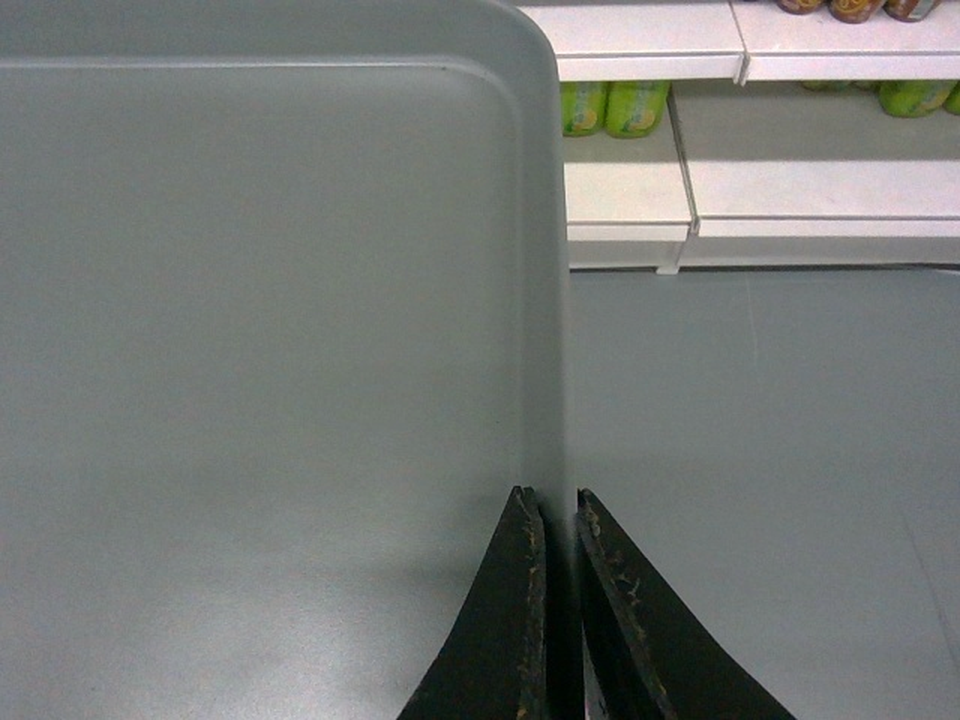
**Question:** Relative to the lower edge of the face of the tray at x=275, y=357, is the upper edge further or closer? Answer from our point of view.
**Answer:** further

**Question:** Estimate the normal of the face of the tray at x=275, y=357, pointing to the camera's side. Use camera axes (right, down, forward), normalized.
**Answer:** [-0.02, -0.45, -0.89]

